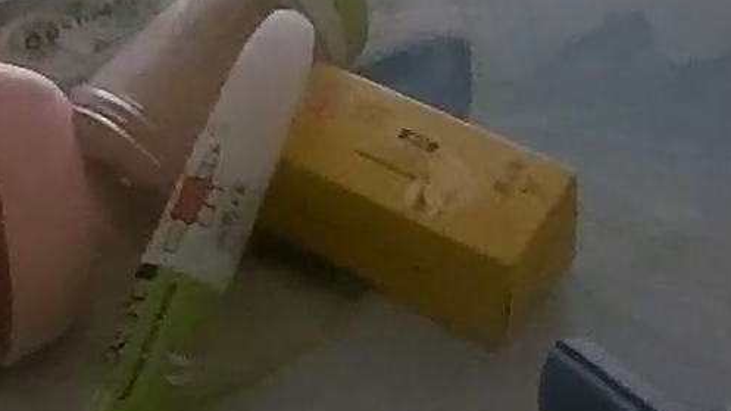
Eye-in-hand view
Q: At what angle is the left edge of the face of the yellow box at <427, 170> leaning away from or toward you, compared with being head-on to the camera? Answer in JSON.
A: {"direction": "none", "degrees": 0}
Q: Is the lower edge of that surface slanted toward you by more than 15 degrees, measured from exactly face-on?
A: yes
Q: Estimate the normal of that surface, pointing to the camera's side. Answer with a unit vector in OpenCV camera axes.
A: (-0.04, -0.61, -0.79)
